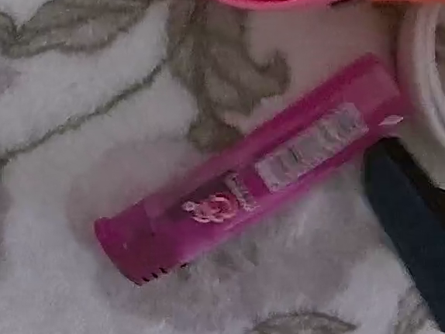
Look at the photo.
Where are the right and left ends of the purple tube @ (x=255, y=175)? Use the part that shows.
(x=392, y=75) and (x=110, y=262)

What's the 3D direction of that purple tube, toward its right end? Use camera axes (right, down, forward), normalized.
x=0.83, y=-0.55, z=-0.13

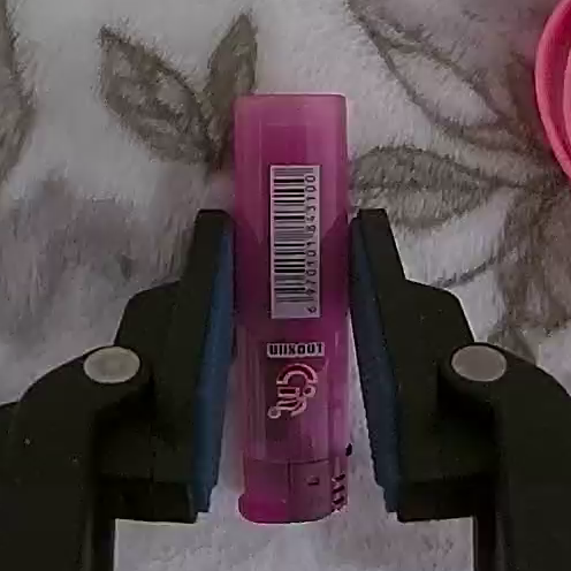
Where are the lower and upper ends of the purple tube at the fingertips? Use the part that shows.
(x=295, y=522) and (x=285, y=95)

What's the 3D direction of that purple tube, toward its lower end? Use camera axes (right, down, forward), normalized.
x=0.02, y=0.98, z=0.22

